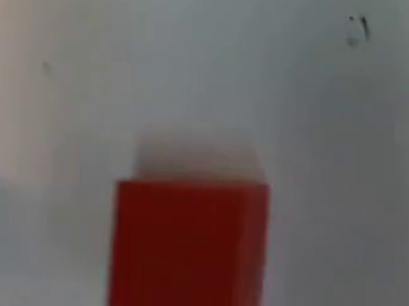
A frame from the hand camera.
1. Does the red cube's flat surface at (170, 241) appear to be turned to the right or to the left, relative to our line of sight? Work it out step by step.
Normal (right, down, forward): (-0.27, 0.04, -0.96)
Result: Left.
